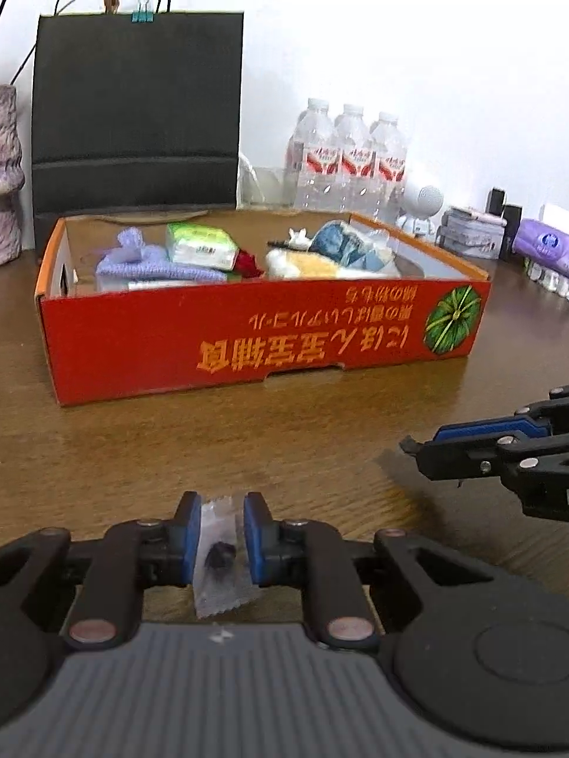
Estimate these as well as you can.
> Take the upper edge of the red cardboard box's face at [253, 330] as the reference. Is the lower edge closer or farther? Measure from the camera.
farther
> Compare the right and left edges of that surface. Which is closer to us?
left
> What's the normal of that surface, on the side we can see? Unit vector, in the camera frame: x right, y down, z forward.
x=0.38, y=0.57, z=-0.73
